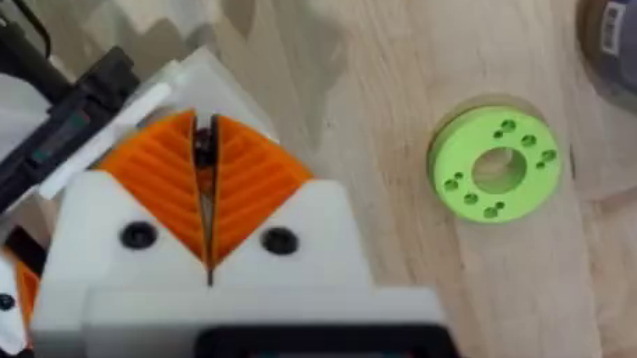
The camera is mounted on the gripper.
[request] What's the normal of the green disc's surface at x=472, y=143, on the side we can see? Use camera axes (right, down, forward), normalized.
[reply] [0.13, 0.42, -0.90]
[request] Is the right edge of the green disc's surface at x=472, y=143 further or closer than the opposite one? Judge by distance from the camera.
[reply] Further.
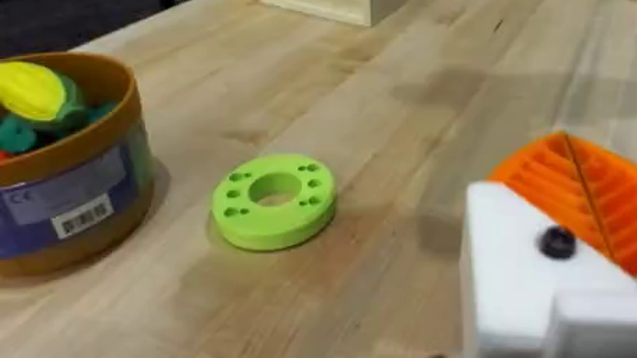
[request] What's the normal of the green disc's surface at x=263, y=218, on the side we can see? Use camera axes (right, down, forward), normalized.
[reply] [-0.09, -0.76, -0.65]
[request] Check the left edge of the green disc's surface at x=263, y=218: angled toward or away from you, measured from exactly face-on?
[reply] Away.
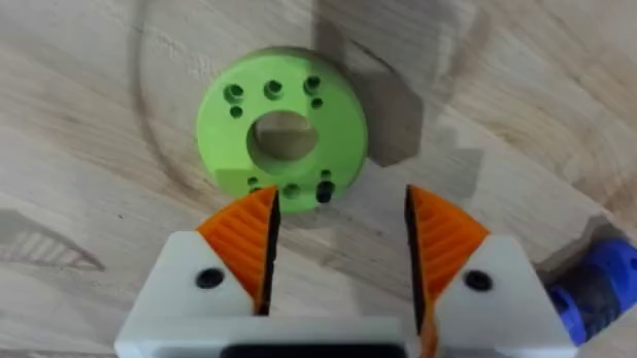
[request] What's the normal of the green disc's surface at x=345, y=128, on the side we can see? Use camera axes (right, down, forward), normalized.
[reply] [0.02, 0.50, -0.86]
